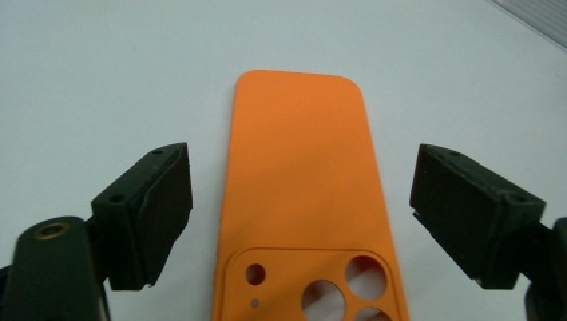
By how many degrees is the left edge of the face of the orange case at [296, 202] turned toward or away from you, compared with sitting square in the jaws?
toward me by 7 deg
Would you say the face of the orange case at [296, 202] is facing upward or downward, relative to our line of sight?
upward
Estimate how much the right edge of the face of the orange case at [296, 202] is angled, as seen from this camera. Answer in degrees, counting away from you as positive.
10
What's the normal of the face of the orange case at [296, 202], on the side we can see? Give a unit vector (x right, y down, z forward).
x=0.12, y=-0.52, z=-0.85
